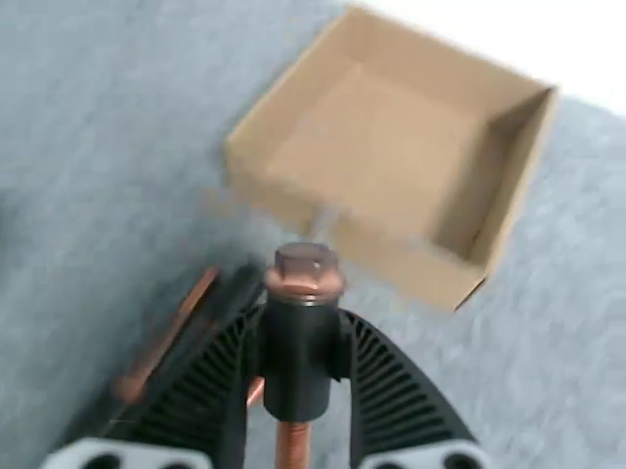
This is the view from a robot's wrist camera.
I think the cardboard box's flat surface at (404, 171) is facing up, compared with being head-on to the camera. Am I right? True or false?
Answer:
True.
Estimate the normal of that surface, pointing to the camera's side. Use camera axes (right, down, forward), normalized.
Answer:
[0.06, -0.50, -0.87]
